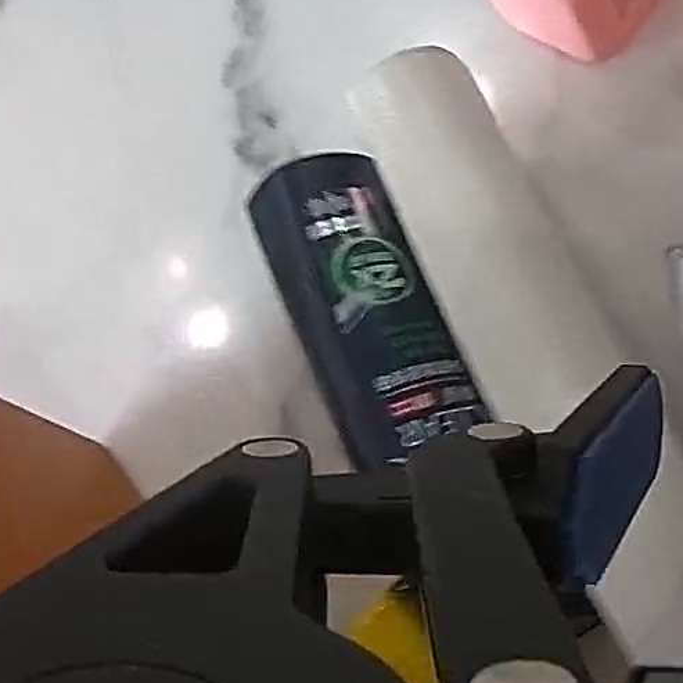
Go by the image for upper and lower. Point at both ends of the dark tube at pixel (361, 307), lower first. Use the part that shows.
(425, 455) and (304, 156)

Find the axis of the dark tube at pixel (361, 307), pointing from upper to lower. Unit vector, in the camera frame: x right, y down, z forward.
(0.32, 0.81, -0.49)

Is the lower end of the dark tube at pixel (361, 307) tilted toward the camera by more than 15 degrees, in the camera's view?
yes

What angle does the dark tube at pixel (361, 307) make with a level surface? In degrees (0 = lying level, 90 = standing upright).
1 degree

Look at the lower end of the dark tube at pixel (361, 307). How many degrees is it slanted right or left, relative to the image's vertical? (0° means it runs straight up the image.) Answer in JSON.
{"direction": "right", "degrees": 22}

